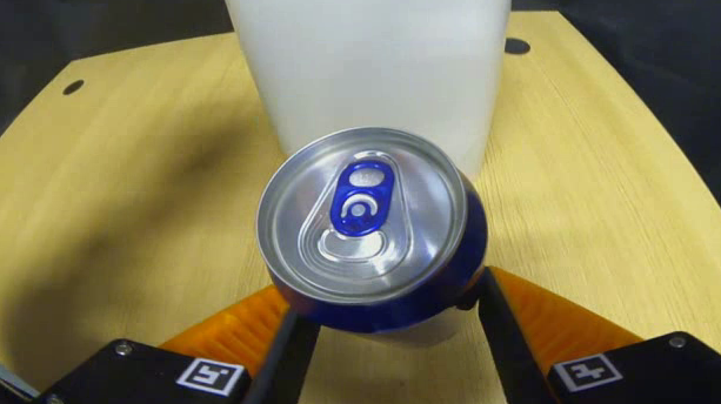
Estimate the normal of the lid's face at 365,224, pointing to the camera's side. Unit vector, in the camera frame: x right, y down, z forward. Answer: [-0.22, -0.31, -0.93]
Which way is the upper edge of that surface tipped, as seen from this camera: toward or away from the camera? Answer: Away
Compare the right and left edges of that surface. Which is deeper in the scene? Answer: Left
